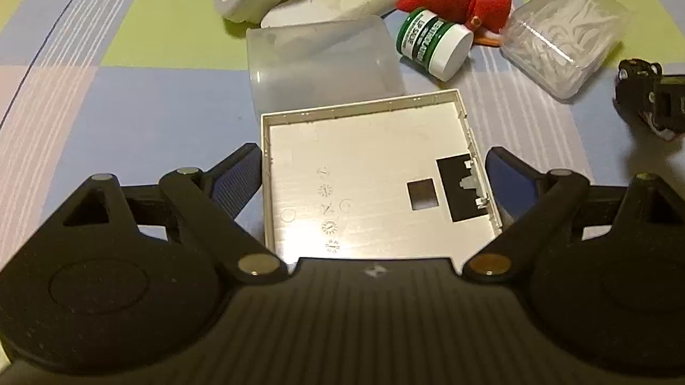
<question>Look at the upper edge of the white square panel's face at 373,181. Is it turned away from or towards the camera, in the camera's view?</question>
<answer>away</answer>
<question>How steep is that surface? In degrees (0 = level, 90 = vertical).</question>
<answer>7°</answer>
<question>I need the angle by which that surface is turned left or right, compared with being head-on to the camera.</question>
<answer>left by 3°</answer>
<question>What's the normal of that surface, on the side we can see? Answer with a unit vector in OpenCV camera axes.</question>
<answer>[-0.12, -0.29, -0.95]</answer>
